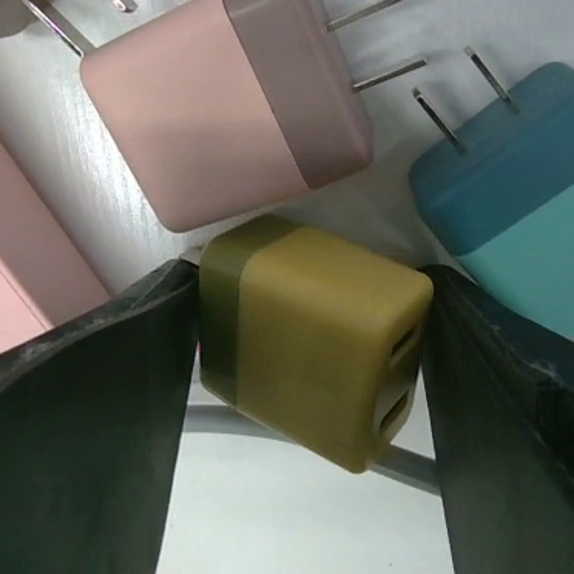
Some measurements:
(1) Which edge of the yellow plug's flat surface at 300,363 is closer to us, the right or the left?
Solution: the right edge
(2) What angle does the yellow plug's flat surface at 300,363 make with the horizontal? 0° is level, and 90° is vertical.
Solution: 28°
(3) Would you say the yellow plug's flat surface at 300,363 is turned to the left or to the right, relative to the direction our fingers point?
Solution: to the left
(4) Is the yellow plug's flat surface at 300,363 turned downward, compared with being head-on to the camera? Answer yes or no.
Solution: yes
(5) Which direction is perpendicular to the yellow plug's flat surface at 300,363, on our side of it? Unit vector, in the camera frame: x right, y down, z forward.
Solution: x=-0.53, y=0.33, z=-0.78
